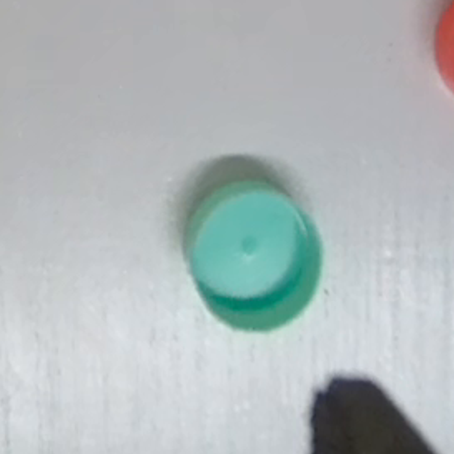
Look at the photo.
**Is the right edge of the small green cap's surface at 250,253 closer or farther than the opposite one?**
farther

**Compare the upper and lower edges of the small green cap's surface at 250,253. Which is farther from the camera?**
lower

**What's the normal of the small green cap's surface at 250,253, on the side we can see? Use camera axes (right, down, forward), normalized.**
x=0.21, y=0.34, z=-0.91

